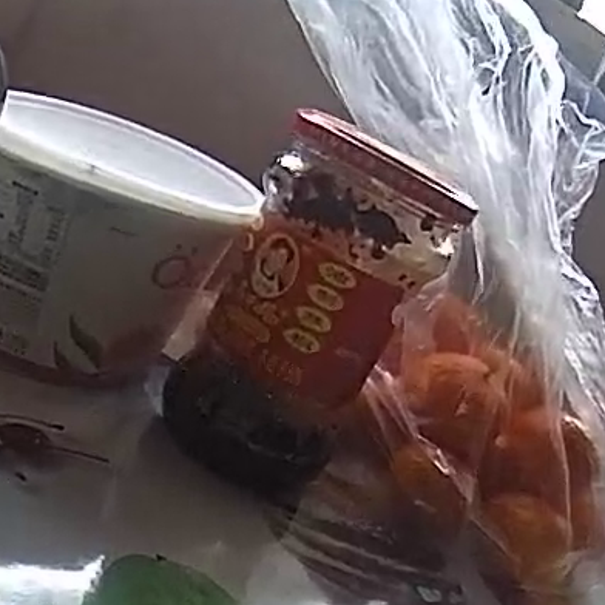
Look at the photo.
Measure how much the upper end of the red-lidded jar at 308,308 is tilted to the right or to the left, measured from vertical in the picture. Right by 29 degrees.
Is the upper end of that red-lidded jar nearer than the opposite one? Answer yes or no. Yes.
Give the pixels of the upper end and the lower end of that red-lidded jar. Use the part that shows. 395,149 and 217,472
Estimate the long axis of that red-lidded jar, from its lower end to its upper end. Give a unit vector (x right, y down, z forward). (0.47, -0.84, -0.26)
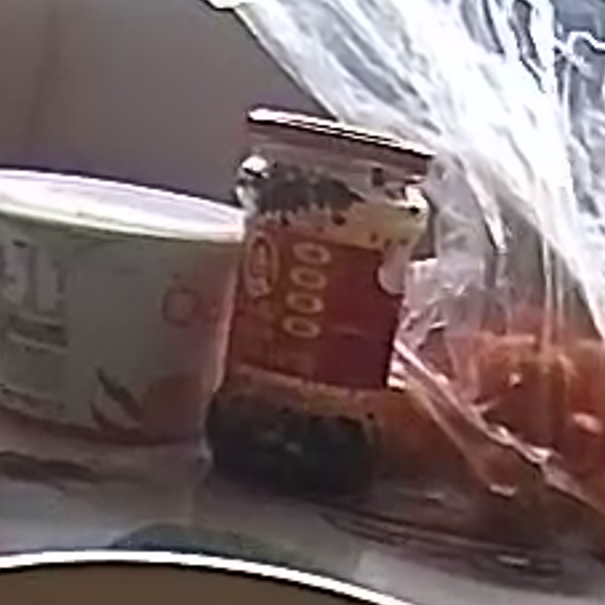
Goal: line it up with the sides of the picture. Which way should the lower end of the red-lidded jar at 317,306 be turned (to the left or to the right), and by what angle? Turn it right by 10 degrees.
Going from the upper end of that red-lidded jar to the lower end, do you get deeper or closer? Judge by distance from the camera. Deeper.
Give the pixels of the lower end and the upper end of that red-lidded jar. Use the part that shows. 282,489 and 348,125
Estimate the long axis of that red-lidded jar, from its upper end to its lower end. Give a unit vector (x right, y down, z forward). (-0.20, 0.97, 0.14)
